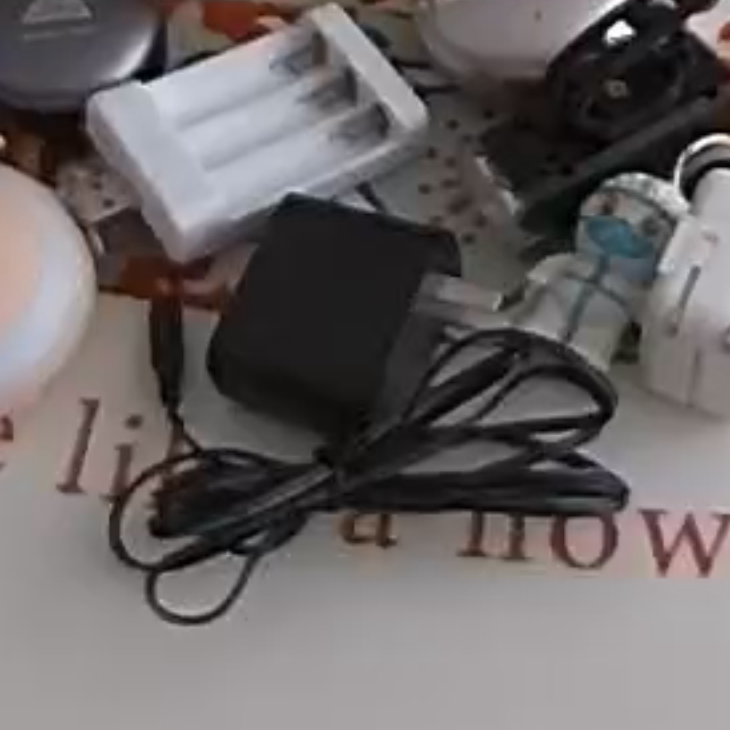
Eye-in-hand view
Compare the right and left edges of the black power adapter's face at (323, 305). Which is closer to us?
right
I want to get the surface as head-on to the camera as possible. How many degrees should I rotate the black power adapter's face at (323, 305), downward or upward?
turn it 32° down
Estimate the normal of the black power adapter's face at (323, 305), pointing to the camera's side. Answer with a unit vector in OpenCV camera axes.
x=-0.16, y=-0.48, z=-0.86
